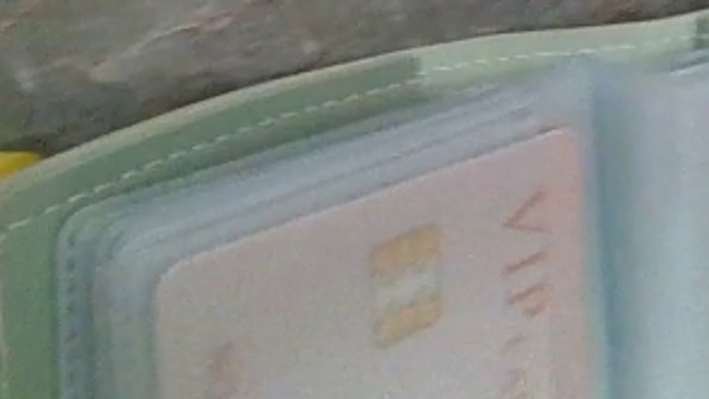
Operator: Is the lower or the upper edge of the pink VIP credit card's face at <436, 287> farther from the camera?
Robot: the lower edge
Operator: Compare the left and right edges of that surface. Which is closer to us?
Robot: the left edge
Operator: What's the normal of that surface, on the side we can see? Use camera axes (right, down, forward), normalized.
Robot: [0.50, 0.27, -0.82]
